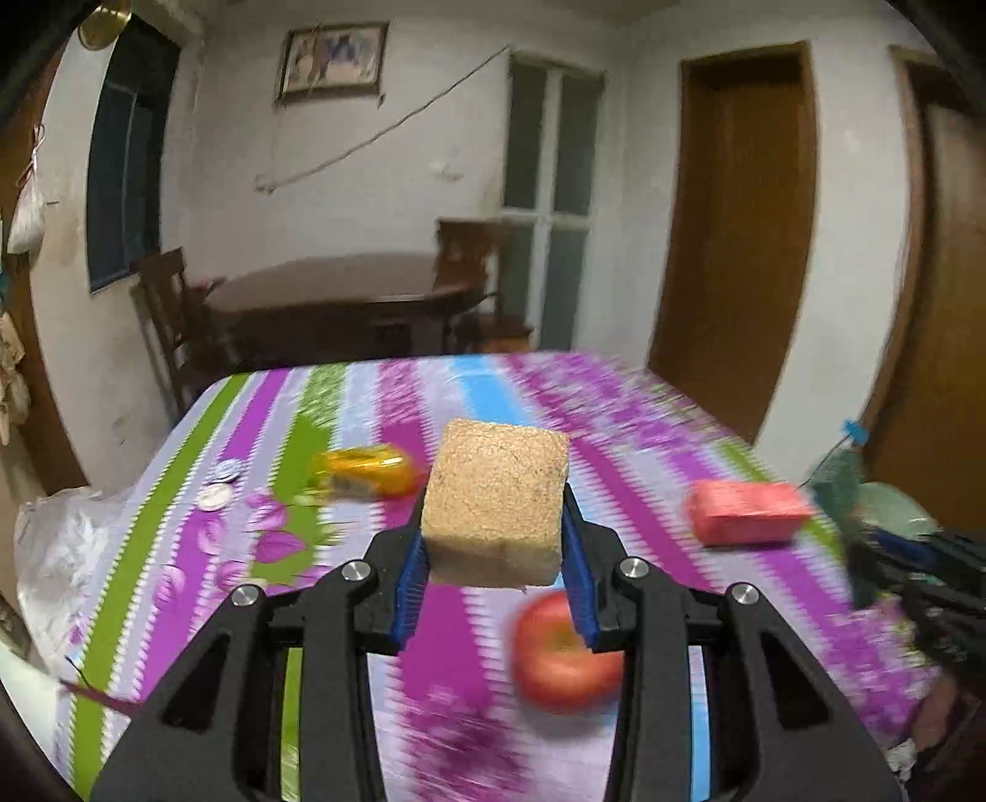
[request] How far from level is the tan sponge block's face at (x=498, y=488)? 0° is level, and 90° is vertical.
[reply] 19°
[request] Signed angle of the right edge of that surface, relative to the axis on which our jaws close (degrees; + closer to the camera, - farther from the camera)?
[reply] -1
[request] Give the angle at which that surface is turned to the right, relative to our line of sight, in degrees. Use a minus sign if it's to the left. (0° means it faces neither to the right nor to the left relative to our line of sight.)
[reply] 2
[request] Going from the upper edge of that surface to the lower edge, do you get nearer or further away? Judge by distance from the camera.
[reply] nearer
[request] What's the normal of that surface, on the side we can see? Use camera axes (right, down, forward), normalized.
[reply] x=0.03, y=-0.67, z=-0.74
